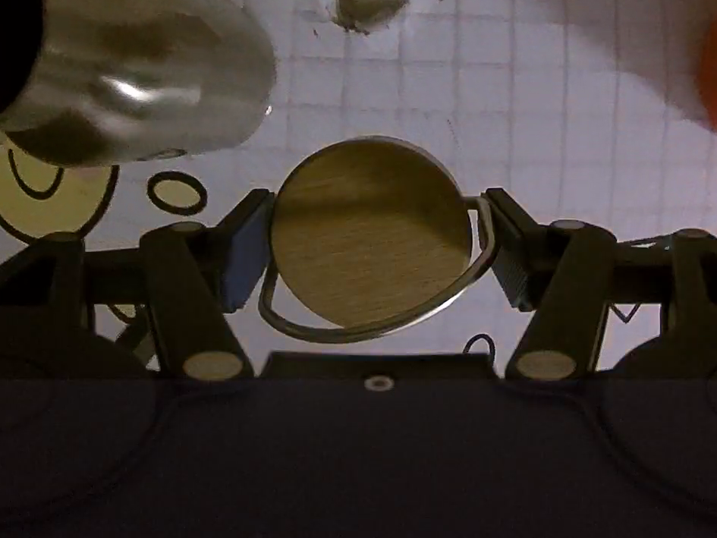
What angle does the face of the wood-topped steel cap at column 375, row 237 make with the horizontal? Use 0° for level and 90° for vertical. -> 5 deg
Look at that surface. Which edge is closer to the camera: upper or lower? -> upper
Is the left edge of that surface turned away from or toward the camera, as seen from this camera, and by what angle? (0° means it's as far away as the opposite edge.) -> away by 2 deg
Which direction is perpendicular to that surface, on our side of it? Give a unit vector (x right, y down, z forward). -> x=-0.07, y=0.22, z=-0.97
